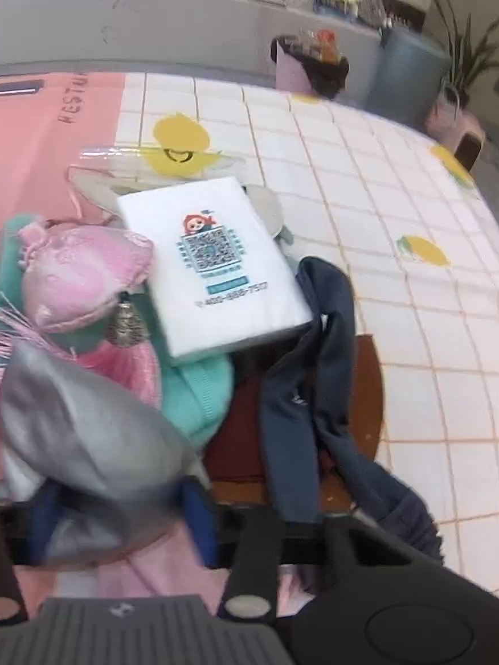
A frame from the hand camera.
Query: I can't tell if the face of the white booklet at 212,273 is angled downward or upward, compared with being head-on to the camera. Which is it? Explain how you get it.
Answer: Normal (right, down, forward): x=0.16, y=-0.44, z=-0.88
Result: Up
